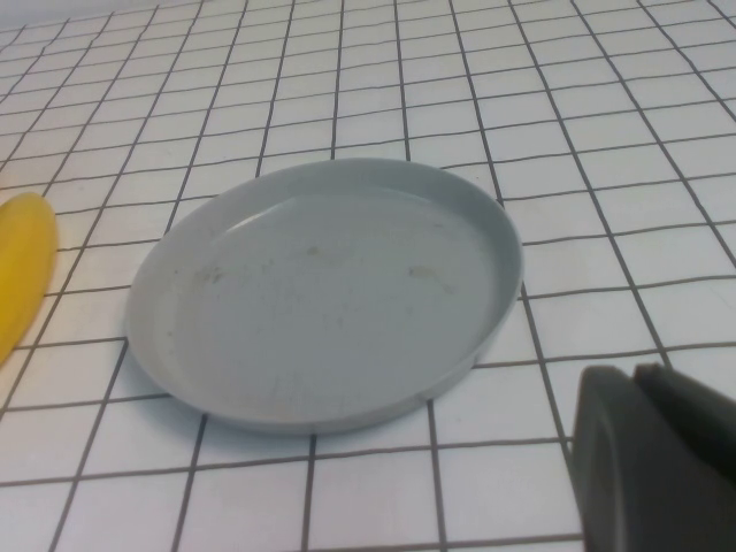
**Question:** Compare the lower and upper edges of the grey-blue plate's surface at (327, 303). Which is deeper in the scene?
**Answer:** upper

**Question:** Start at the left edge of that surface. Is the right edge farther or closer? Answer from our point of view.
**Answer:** closer

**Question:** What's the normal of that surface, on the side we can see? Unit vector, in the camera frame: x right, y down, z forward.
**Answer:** [-0.11, -0.74, -0.67]

